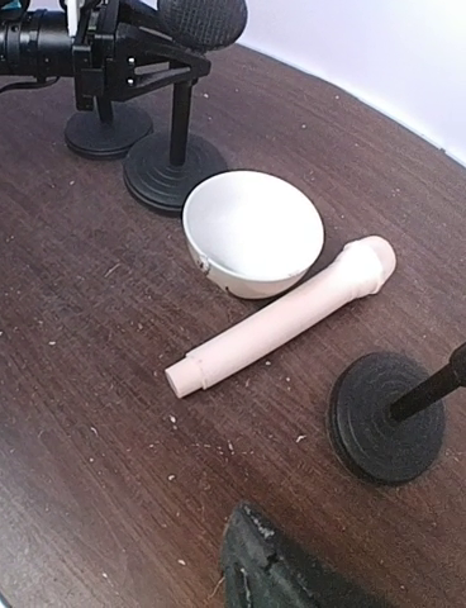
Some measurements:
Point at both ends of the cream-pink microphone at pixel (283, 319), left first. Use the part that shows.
(170, 384) and (392, 248)
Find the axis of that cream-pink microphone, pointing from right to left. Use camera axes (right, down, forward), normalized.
(-0.83, 0.46, -0.32)
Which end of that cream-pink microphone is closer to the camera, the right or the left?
Left
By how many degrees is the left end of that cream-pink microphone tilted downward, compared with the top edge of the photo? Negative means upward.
32
